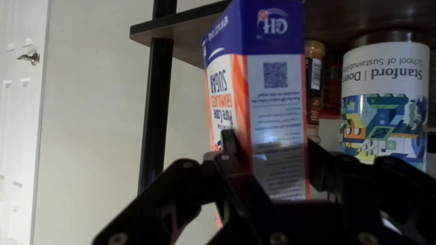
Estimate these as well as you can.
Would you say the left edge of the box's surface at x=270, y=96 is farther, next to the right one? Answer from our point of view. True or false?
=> False.
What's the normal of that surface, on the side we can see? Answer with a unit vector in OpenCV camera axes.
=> x=0.22, y=0.07, z=-0.97
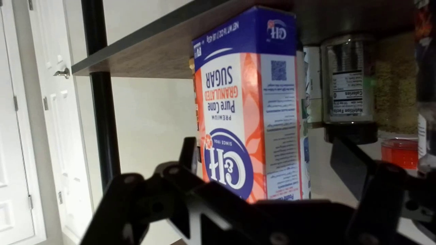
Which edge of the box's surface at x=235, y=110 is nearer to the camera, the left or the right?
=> Right.
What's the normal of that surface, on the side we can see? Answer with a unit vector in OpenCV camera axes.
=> x=-0.83, y=0.08, z=-0.55
